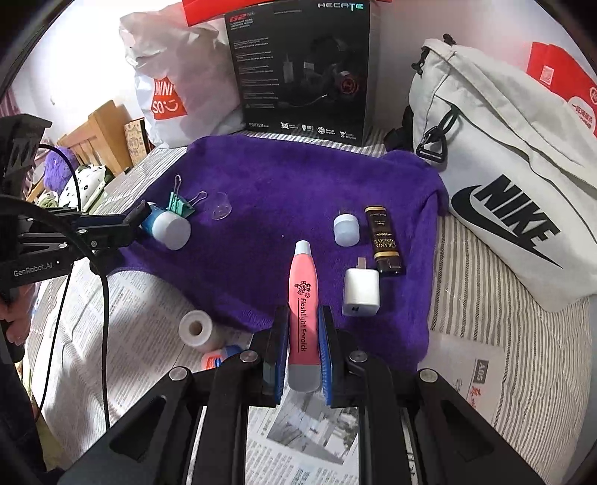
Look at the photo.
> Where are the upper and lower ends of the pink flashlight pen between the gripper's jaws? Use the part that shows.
(301, 240) and (305, 392)
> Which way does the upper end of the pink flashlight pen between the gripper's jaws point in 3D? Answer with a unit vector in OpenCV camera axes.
[-0.01, -0.84, 0.54]
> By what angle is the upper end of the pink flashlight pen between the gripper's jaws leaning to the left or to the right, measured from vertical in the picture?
1 deg left.
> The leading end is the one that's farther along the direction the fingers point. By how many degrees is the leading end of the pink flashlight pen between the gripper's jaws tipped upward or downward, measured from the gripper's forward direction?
45 deg up.
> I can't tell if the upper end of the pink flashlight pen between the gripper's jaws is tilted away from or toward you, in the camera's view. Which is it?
Away.
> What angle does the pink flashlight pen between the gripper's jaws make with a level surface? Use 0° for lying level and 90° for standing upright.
4 deg.
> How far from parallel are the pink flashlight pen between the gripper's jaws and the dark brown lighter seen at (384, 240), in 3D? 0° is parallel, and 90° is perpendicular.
4 deg.
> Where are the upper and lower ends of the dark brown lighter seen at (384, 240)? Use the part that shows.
(375, 204) and (391, 277)
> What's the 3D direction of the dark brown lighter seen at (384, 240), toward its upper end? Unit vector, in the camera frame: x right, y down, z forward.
[0.03, -0.80, 0.60]
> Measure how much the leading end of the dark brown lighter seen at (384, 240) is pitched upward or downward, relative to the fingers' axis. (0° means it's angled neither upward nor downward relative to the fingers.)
41 deg up.
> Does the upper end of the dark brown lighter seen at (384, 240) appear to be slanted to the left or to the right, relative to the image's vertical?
Left.
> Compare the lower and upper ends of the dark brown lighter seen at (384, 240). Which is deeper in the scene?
Upper.
